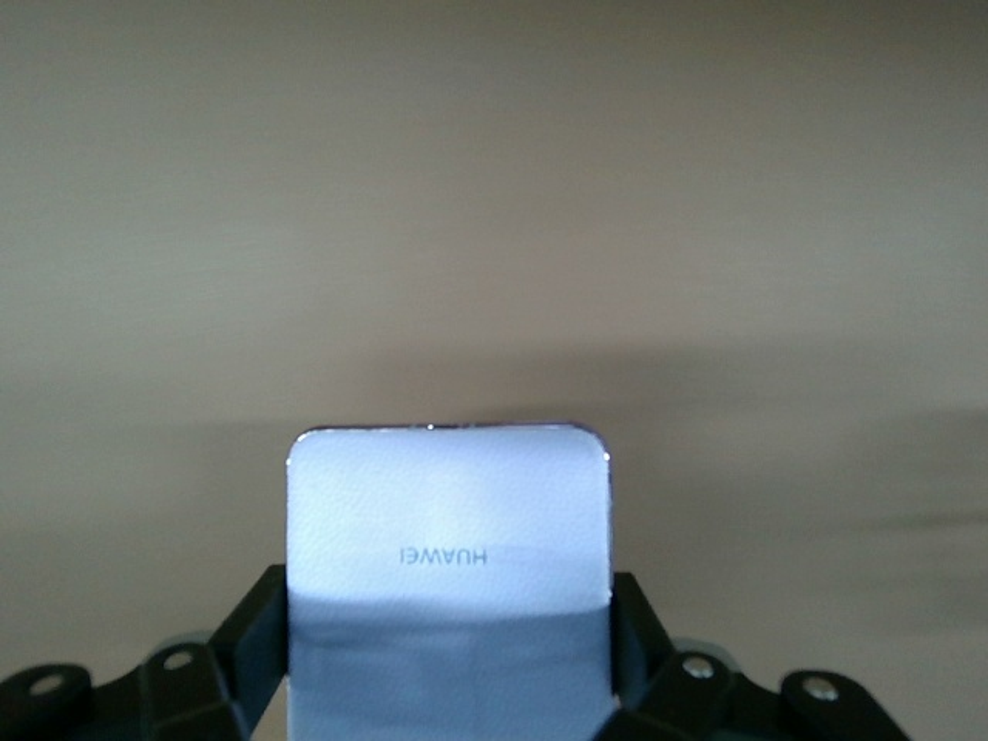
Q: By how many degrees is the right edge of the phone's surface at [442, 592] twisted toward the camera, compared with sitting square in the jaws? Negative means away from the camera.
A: 1
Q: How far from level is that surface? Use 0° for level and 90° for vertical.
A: 10 degrees
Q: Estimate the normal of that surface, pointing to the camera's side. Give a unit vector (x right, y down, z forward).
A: (-0.02, -0.07, -1.00)
